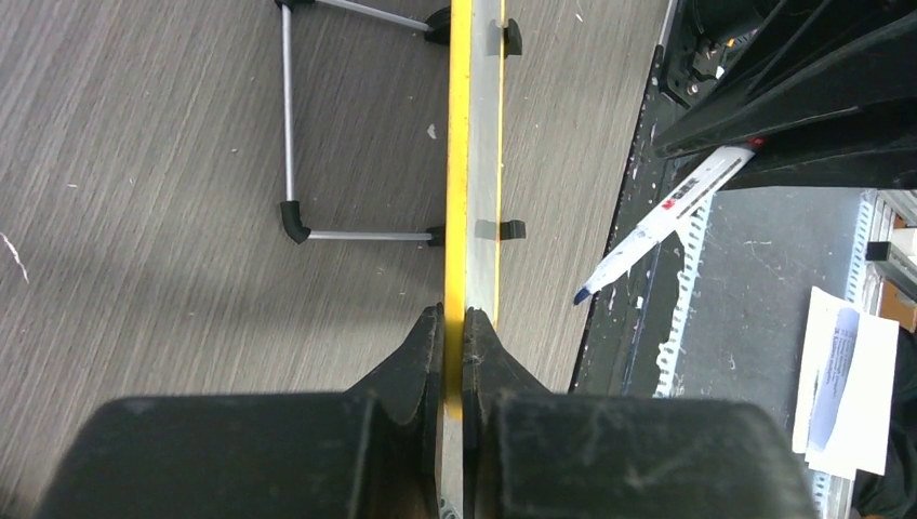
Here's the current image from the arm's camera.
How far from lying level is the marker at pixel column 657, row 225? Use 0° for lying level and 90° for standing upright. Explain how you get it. Ends: left column 574, row 304; right column 754, row 133
Axis, right to left (right, down, forward): x=-0.73, y=0.68, z=-0.04
Up: x=0.49, y=0.00, z=-0.87
Result: 19 degrees.
